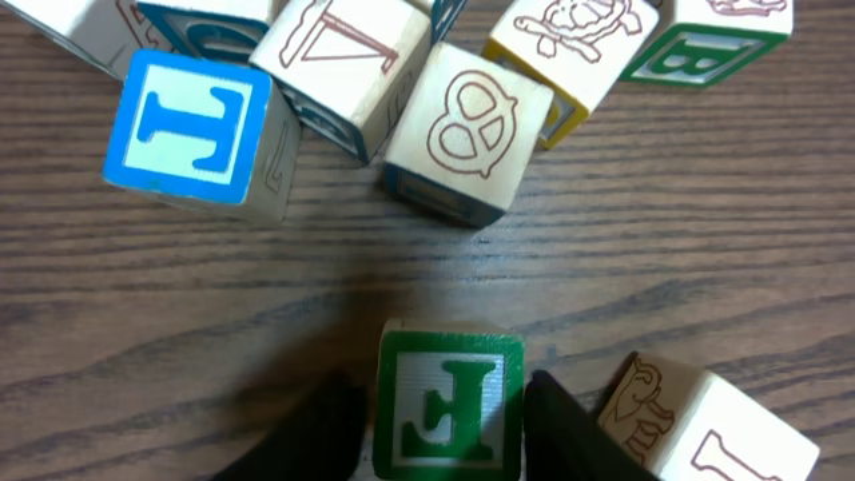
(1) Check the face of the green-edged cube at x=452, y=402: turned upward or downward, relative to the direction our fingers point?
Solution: up
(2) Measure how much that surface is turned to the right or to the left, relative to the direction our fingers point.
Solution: 1 degree right
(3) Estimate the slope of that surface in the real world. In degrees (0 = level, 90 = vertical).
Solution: 4 degrees
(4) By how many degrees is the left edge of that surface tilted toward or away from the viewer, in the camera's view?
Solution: 4 degrees toward
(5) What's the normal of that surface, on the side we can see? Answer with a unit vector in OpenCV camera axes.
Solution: [0.01, -0.14, -0.99]
